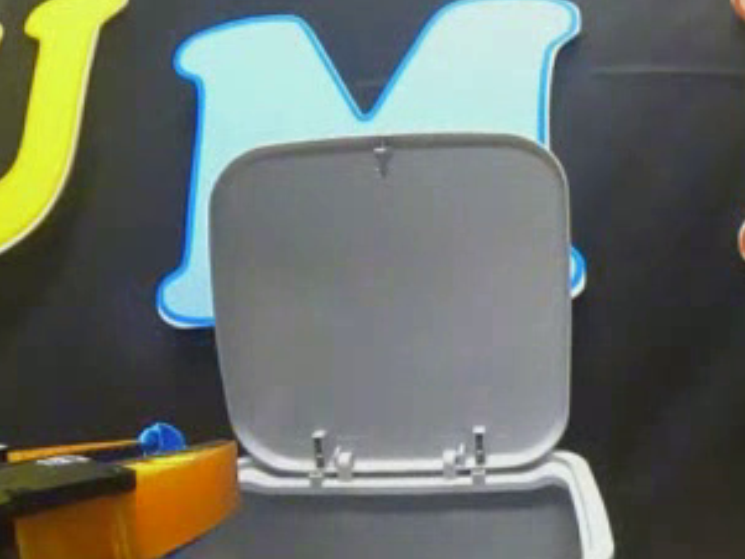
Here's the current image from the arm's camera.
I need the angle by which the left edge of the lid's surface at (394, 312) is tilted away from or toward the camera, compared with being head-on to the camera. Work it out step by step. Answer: Normal (right, down, forward): [-0.17, 0.12, -0.98]
Result: Away from the camera by 8 degrees.
